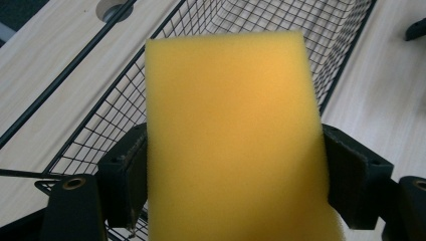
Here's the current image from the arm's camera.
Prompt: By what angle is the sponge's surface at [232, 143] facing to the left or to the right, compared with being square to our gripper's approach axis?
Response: 1° right

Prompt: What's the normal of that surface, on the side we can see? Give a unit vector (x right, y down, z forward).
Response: [0.02, -0.18, -0.98]

